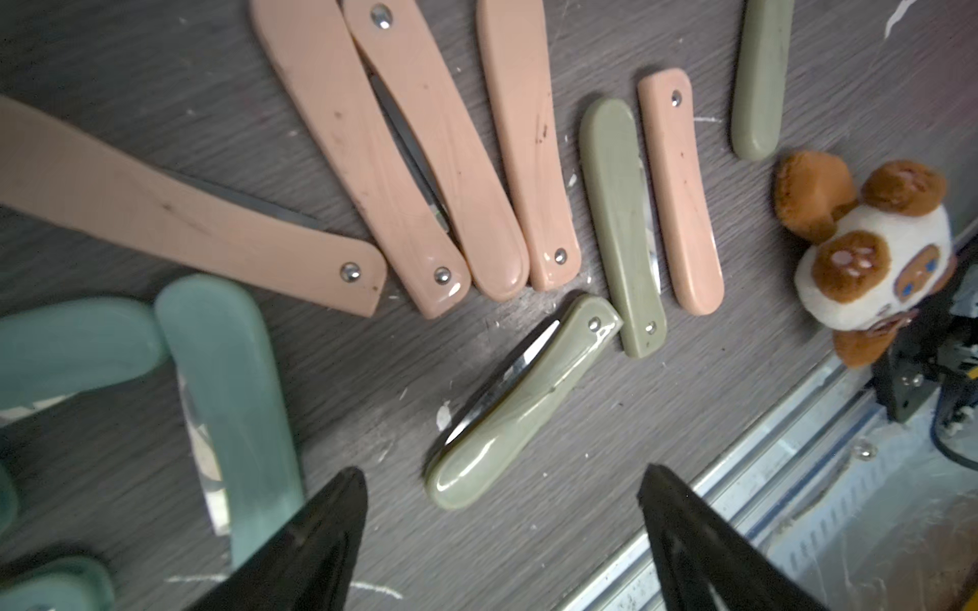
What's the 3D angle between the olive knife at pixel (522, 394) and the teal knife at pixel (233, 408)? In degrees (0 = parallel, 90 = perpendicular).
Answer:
51 degrees.
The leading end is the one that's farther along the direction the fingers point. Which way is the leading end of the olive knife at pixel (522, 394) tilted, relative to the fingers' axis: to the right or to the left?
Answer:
Right.
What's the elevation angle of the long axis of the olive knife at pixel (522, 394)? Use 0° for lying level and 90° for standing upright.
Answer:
1 degree.
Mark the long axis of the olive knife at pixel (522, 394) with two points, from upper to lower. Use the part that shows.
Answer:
(604, 297) and (432, 501)
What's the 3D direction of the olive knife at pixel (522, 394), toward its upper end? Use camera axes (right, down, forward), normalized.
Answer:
[0.69, -0.72, 0.11]
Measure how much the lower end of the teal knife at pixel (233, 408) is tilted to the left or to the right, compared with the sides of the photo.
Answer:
Right by 12 degrees.
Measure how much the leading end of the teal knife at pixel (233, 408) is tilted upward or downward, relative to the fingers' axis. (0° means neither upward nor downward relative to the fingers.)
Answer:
Up by 75 degrees.
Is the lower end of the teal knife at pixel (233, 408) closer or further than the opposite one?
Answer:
Further.
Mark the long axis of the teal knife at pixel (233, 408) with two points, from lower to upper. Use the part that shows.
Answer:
(264, 551) and (204, 274)
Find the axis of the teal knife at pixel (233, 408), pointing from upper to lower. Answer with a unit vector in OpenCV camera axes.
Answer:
[0.06, 0.97, 0.23]
